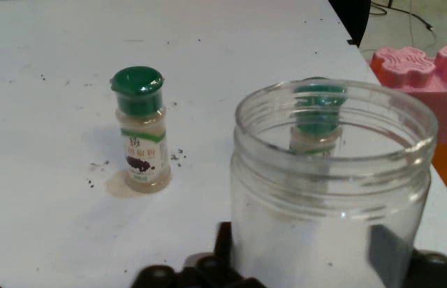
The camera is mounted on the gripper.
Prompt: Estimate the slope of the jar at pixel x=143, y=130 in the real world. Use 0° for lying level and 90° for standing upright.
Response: 87°.

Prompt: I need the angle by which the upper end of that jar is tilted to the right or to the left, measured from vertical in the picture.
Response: 7° left.

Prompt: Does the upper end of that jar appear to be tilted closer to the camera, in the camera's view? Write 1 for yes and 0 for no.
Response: 1

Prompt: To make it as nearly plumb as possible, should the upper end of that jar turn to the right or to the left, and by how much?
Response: Turn it 3° left.

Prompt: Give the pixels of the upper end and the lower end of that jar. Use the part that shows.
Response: x=135, y=66 and x=150, y=192

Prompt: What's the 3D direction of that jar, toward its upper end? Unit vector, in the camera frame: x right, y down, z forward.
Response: x=0.03, y=-0.80, z=-0.60

